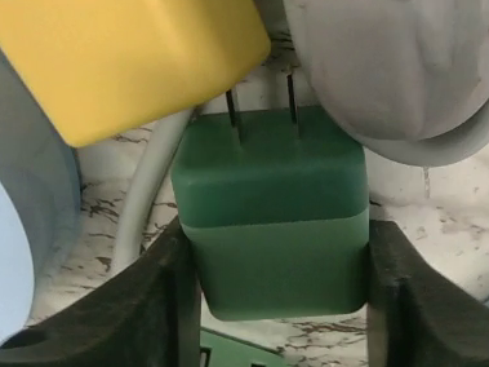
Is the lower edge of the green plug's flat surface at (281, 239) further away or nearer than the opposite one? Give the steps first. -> Normal (right, down, forward): x=-0.07, y=0.54, z=-0.84
Result: Further away
